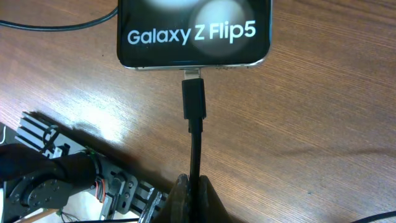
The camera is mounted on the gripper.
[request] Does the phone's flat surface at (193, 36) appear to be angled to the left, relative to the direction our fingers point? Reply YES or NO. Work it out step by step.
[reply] Normal (right, down, forward): x=-0.17, y=0.02, z=-0.99
Fingers: x=0.00, y=-0.42, z=0.91
Result: YES
